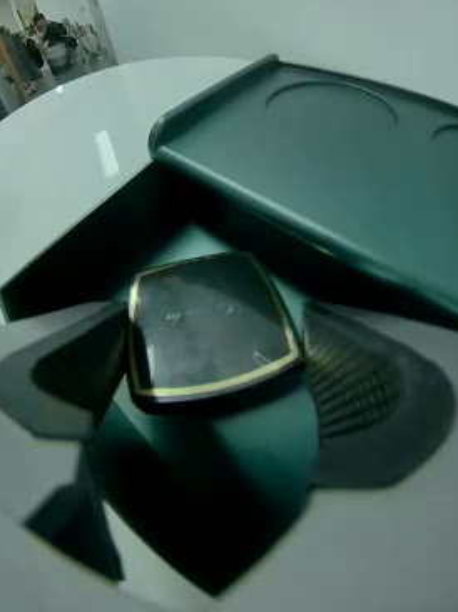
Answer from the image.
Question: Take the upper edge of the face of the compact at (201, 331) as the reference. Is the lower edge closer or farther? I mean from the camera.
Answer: closer

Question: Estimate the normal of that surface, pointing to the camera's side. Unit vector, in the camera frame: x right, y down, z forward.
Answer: (-0.06, -0.33, -0.94)

